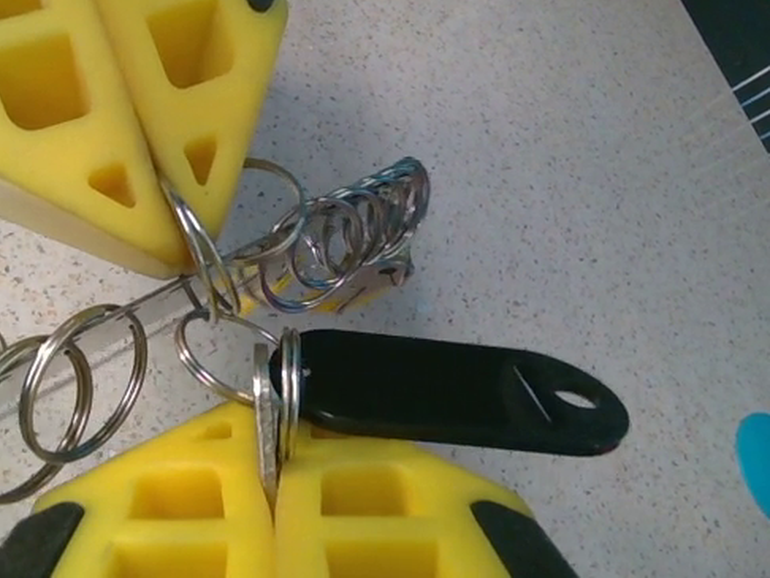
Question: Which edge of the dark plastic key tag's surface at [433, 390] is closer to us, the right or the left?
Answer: The left edge

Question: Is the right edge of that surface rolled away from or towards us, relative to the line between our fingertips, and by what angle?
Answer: 8° away from us

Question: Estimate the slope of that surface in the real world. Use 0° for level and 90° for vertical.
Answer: 31°

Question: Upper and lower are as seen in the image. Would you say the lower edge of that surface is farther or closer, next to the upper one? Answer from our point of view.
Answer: Closer

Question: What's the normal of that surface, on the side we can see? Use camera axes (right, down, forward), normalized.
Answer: (0.23, -0.76, -0.60)

